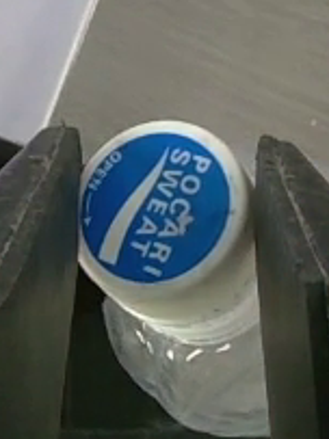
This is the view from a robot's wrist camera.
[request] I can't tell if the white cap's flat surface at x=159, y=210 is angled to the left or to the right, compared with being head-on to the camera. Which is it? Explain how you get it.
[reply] Normal (right, down, forward): (-0.31, -0.32, -0.89)
Result: left
